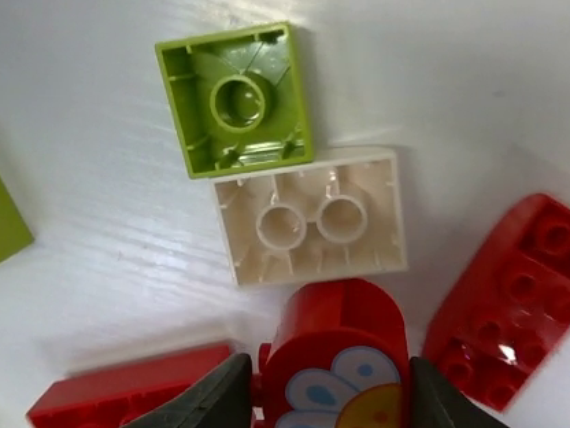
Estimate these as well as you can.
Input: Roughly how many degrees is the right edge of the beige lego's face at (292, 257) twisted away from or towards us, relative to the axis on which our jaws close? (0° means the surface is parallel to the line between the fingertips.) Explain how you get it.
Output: Normal (right, down, forward): [-0.07, 0.26, -0.96]
Line between the fingertips: [0.99, -0.01, -0.13]
Result: Away by 3°
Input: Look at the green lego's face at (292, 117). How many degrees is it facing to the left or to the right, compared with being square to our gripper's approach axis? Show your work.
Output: Normal (right, down, forward): [-0.08, 0.22, -0.97]
Fingers: [0.09, -0.65, 0.75]
Result: Right by 3°
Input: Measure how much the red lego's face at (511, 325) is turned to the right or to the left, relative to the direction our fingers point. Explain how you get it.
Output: Normal (right, down, forward): [-0.21, 0.23, -0.95]
Fingers: [0.09, -0.65, 0.75]
Result: Left by 6°
